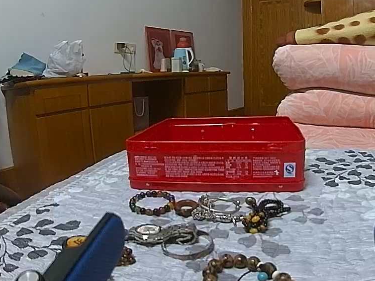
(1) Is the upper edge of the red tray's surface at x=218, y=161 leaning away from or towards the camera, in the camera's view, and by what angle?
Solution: 15° towards.
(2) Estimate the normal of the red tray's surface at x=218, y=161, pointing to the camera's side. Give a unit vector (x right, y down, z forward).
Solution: (-0.22, 0.20, -0.95)
